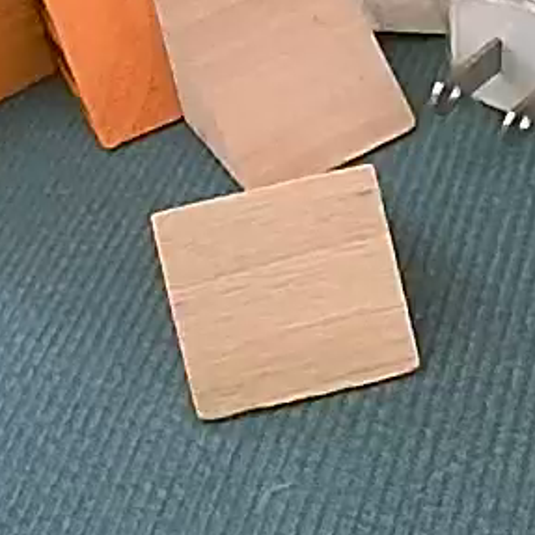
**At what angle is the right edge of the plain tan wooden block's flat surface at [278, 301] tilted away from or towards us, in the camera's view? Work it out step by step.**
Normal (right, down, forward): (-0.08, -0.12, -0.99)
Result: Towards by 4 deg

